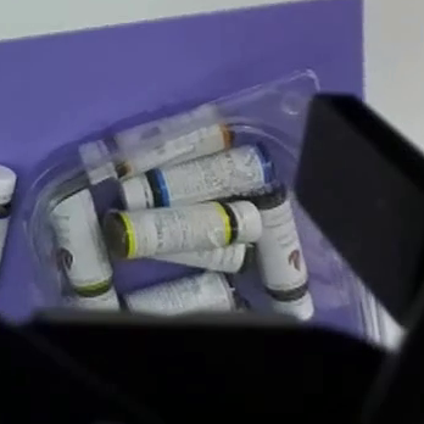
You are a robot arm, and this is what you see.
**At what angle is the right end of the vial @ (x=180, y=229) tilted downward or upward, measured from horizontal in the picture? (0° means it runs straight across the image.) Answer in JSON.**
{"direction": "up", "degrees": 8}

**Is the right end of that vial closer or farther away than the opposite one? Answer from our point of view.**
Farther away

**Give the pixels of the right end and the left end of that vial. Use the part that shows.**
(x=259, y=219) and (x=104, y=239)

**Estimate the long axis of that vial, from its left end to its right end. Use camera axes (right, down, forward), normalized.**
[0.85, -0.14, 0.51]

